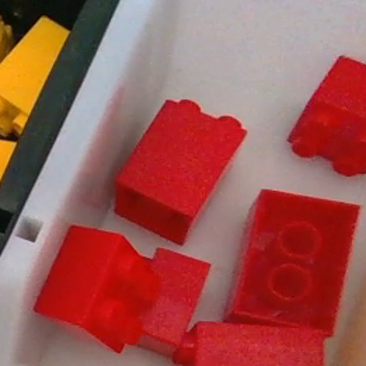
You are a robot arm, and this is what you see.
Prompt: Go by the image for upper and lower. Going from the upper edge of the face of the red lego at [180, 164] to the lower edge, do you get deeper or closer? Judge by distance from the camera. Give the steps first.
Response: Normal (right, down, forward): [0.14, -0.41, -0.90]
Result: closer

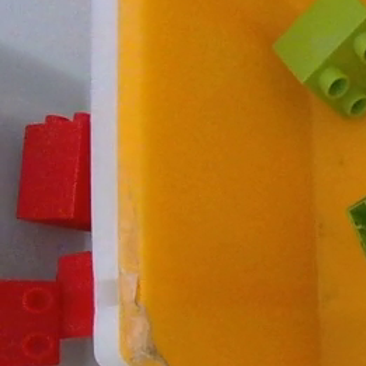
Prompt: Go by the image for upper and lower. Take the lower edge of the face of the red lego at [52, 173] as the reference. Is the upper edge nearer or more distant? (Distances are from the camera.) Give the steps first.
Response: Normal (right, down, forward): [-0.66, -0.22, -0.72]
Result: more distant

